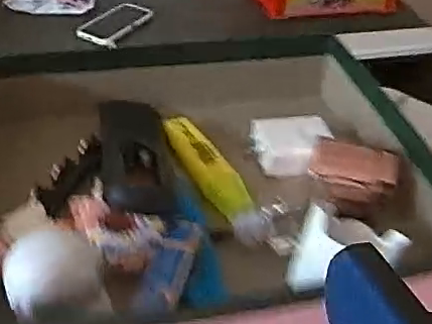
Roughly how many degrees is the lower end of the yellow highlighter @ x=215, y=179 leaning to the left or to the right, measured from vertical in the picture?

38° right

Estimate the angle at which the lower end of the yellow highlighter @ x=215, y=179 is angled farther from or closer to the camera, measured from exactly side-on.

44° closer

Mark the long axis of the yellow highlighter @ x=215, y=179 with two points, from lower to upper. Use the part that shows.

x=263, y=241 and x=167, y=117

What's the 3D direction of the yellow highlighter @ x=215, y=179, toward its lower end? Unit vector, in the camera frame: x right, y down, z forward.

[0.45, 0.55, -0.70]

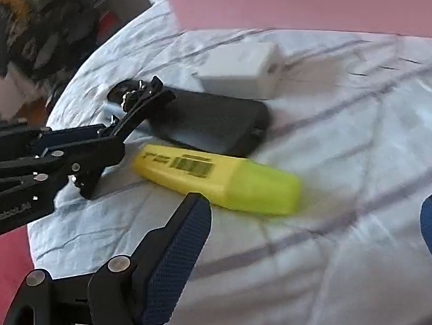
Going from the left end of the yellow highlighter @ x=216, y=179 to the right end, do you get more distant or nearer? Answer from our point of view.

nearer

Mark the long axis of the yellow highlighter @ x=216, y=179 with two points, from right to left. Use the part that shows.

x=299, y=199 and x=134, y=155

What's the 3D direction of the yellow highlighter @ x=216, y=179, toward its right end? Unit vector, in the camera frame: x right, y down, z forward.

[0.79, 0.18, -0.59]

